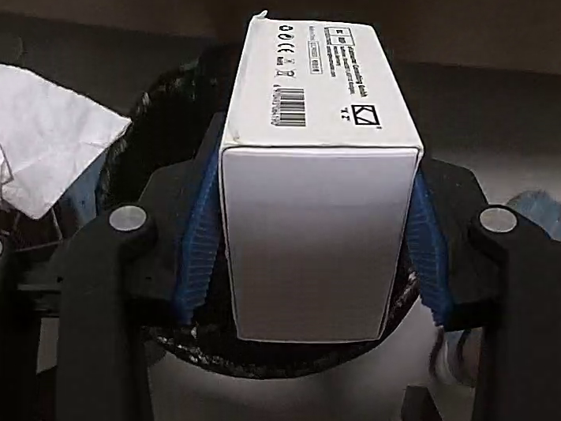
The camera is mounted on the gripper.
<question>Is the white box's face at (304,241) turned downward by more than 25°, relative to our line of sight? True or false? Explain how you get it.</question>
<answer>Normal (right, down, forward): (-0.05, 0.63, -0.78)
Result: True.</answer>
